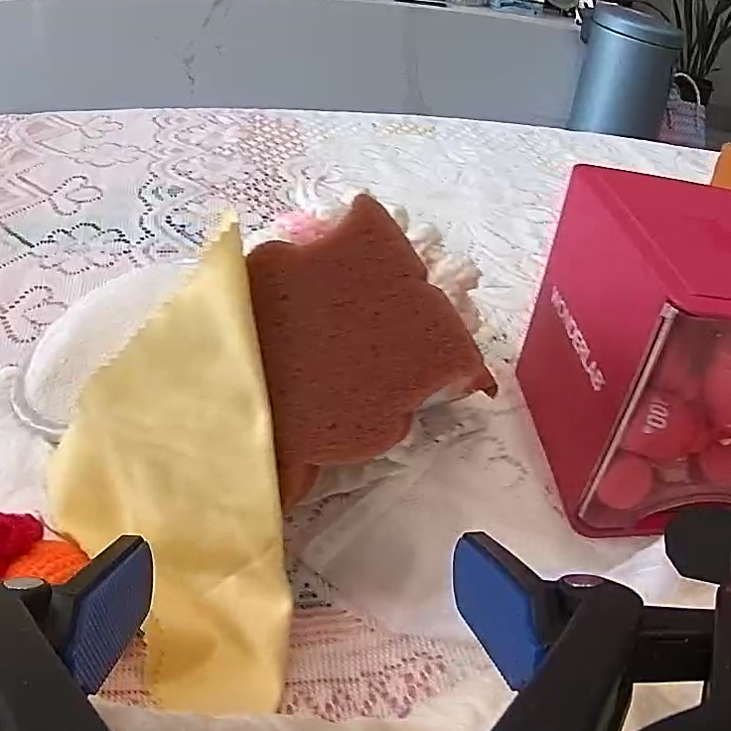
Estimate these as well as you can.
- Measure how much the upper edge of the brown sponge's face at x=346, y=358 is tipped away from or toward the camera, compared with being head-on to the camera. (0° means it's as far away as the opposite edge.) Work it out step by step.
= Normal (right, down, forward): (-0.19, 0.04, -0.98)
Result: toward by 2°
